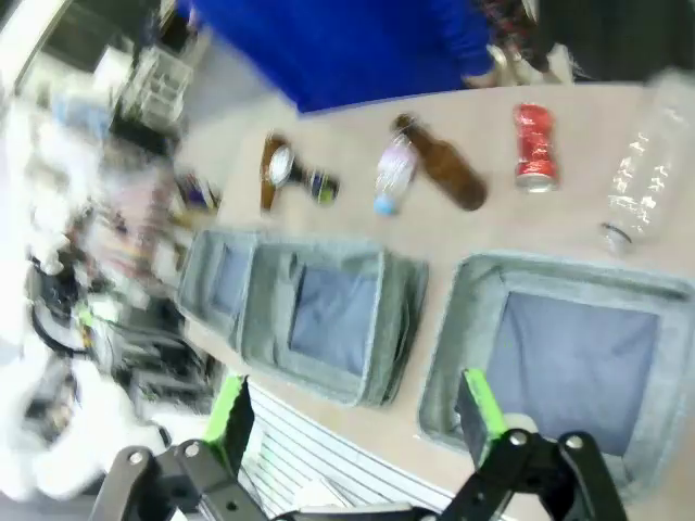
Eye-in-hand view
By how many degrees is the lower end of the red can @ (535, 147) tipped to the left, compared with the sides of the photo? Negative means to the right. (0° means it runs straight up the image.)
-5
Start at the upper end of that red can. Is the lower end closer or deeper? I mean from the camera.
Closer
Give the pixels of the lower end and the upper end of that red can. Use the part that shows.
(538, 191) and (530, 103)
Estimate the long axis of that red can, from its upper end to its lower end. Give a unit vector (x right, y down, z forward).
(-0.16, 0.94, -0.29)
